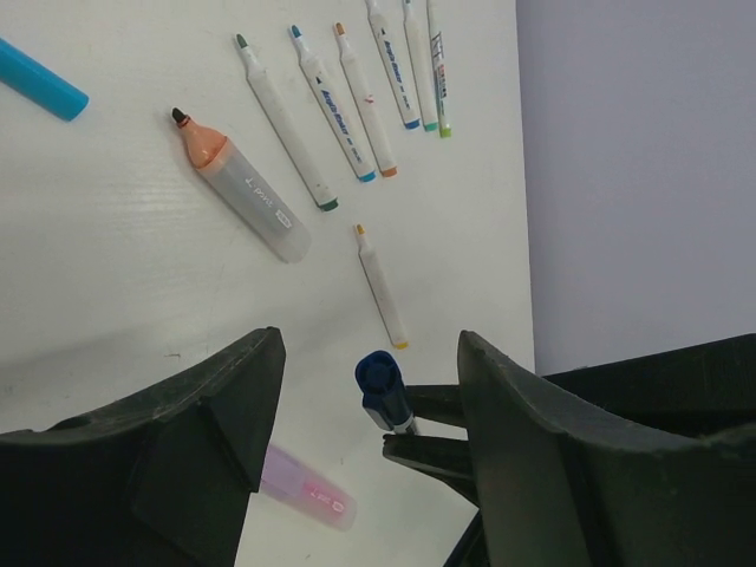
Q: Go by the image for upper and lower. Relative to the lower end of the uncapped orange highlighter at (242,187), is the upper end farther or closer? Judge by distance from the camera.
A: closer
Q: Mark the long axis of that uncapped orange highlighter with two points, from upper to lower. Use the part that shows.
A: (172,109) and (304,257)
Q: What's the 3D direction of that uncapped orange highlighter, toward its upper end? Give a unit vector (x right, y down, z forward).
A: [-0.46, -0.59, -0.66]
